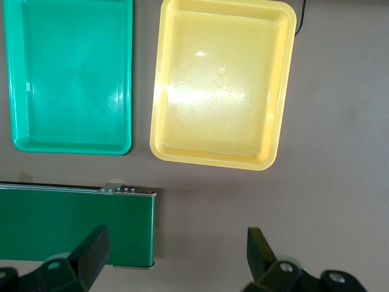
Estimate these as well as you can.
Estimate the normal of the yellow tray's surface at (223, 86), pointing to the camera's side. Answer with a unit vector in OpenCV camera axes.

x=-0.02, y=0.12, z=-0.99

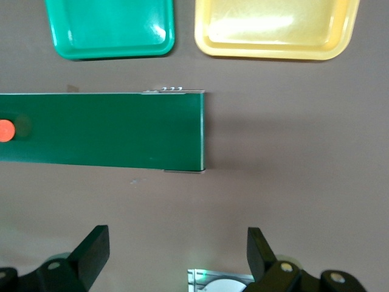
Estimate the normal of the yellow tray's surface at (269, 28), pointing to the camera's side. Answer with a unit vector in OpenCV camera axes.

x=-0.16, y=0.31, z=-0.94

